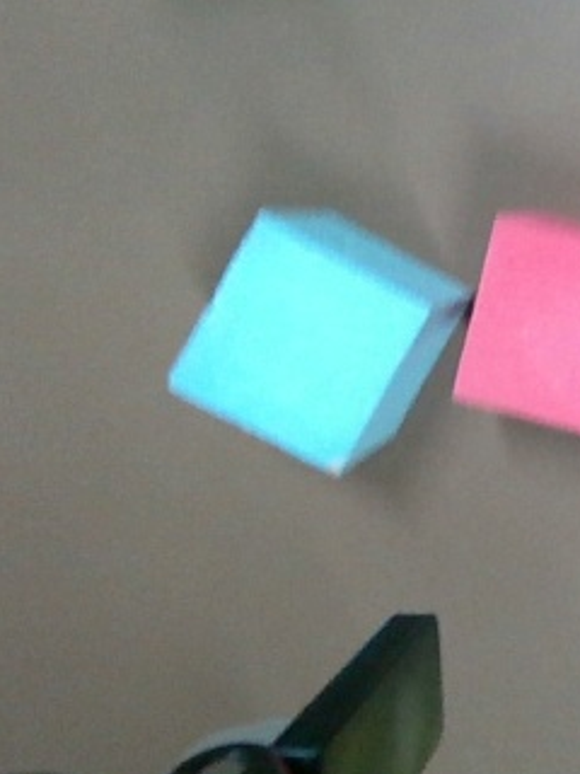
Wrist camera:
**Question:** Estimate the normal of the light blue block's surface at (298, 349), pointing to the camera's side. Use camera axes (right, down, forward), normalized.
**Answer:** (-0.35, 0.18, -0.92)

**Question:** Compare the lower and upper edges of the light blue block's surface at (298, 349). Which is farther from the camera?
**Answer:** The lower edge

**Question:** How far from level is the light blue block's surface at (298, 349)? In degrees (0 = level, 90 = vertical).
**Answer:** 1 degree

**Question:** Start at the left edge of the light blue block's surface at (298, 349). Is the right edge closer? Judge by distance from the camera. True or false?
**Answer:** True

